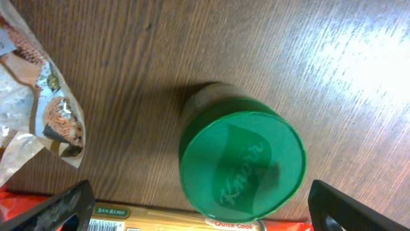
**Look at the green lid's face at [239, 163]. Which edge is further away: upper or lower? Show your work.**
Normal (right, down, forward): [0.08, 0.28, -0.96]
Result: The lower edge

